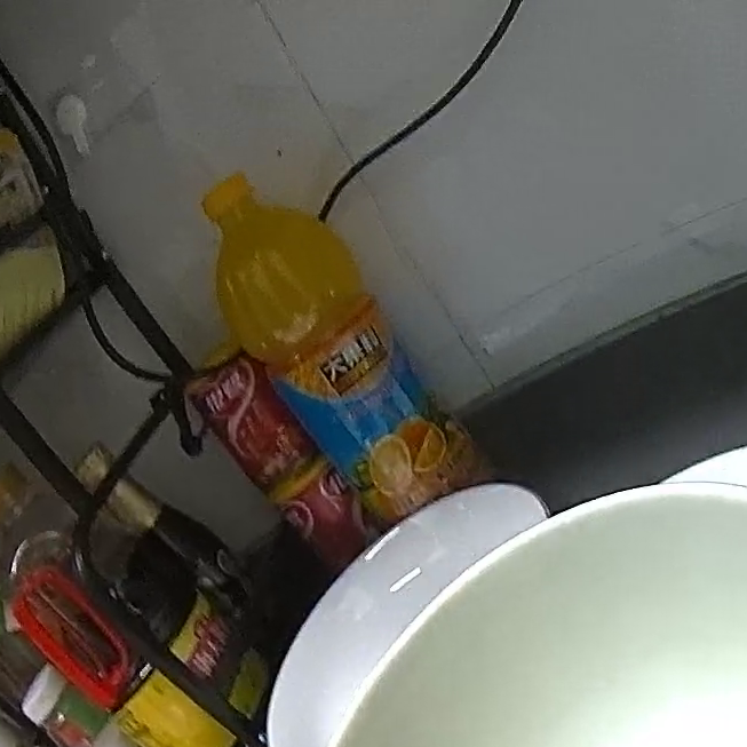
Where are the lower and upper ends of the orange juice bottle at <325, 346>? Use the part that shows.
<443, 510> and <218, 183>
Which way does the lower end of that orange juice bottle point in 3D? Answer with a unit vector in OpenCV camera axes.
(0.59, 0.80, 0.13)
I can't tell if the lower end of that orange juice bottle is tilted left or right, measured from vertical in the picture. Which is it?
Right.
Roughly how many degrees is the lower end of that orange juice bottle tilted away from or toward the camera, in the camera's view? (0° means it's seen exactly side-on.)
4° away.
